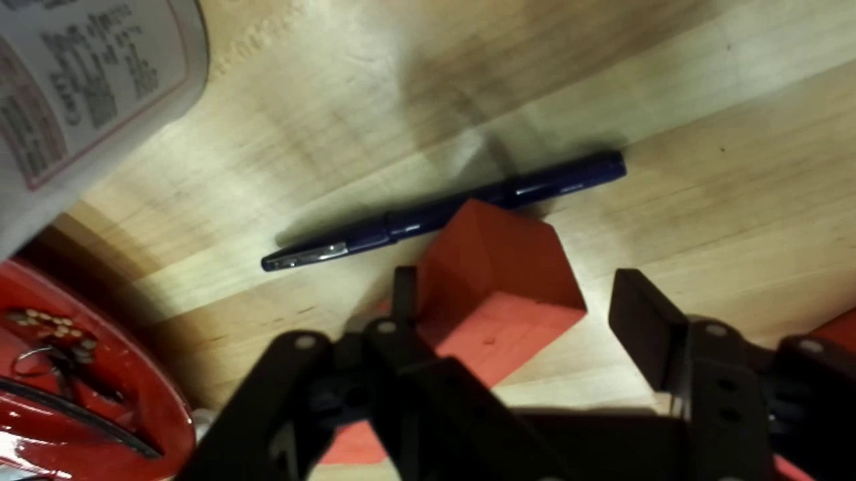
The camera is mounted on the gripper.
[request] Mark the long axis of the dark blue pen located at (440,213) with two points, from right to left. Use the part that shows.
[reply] (623,159) and (261,265)
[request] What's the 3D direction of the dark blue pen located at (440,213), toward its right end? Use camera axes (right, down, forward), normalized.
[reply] x=0.91, y=-0.25, z=-0.34
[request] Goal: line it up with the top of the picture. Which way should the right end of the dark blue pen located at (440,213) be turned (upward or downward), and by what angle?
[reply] Turn it downward by 16 deg.
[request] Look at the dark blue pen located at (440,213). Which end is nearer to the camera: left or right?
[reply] The right end.
